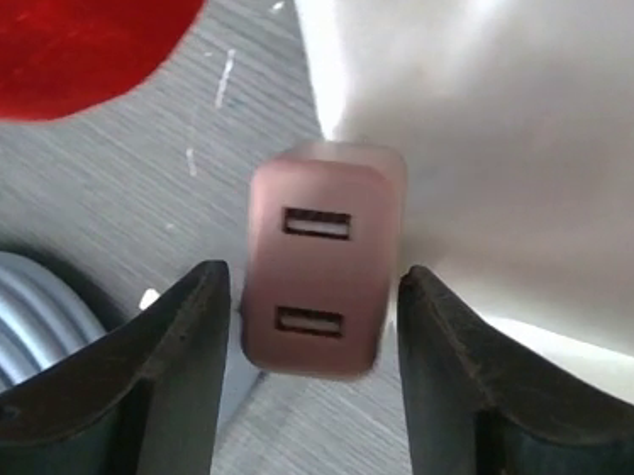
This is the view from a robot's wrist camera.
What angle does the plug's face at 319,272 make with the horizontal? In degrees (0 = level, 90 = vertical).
21°
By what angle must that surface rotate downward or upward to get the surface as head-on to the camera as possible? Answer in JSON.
{"turn": "up", "degrees": 11}
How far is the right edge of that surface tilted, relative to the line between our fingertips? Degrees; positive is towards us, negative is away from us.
6
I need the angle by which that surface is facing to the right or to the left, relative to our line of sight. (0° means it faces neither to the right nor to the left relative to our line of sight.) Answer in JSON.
{"direction": "left", "degrees": 6}
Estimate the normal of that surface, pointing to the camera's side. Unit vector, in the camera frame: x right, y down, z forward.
(-0.11, 0.15, -0.98)
